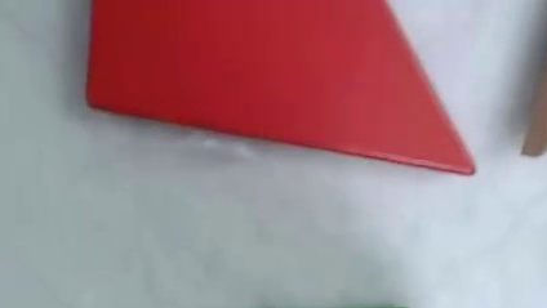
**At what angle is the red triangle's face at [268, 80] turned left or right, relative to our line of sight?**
3° right

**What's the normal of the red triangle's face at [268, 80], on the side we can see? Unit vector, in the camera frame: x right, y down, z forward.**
x=0.05, y=0.07, z=-1.00

